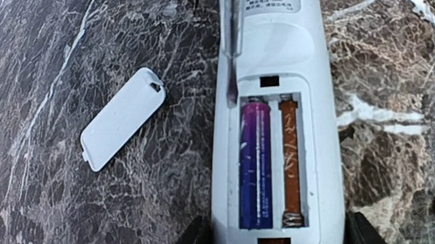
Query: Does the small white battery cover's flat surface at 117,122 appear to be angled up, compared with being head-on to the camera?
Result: Yes
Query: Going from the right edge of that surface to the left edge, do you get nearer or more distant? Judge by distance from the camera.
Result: More distant
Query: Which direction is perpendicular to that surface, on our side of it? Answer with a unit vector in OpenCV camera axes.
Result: x=-0.43, y=-0.23, z=-0.87
